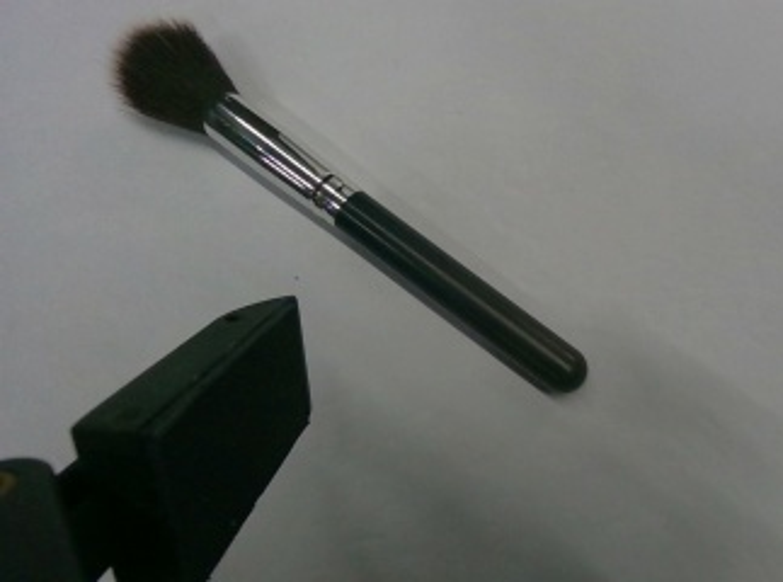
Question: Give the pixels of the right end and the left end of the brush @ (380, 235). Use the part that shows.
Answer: (580, 385) and (122, 42)

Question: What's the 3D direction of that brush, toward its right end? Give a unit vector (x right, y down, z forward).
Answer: [0.76, 0.59, -0.29]

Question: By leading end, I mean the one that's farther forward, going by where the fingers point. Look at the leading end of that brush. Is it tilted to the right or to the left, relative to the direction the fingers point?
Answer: left

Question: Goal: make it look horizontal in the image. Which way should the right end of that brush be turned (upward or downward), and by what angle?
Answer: turn it up by 37°

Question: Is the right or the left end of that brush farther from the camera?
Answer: left

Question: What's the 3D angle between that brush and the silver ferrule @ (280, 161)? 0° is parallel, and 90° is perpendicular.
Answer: 1°

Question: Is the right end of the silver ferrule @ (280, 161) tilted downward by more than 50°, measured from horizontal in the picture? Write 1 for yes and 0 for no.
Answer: 0

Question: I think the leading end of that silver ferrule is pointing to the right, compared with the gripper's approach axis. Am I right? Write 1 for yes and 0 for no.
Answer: 0

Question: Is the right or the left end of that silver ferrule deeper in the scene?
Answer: left

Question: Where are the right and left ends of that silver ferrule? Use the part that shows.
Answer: (342, 207) and (210, 109)

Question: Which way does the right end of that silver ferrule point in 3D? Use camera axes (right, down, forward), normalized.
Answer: [0.76, 0.59, -0.28]

